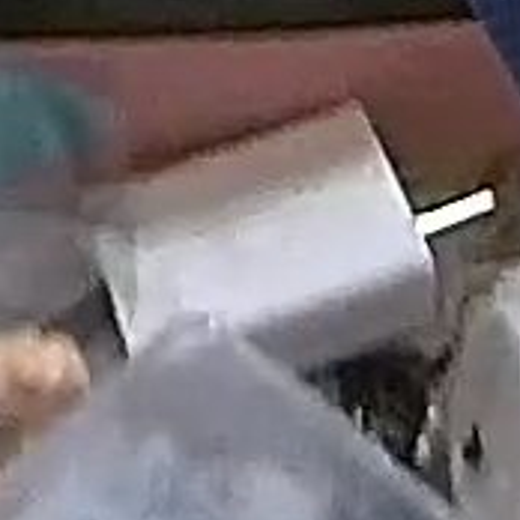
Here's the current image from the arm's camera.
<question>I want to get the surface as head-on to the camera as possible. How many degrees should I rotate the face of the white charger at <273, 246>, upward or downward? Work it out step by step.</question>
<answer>Normal (right, down, forward): (-0.05, -0.51, -0.86)
Result: Turn it 31 deg downward.</answer>
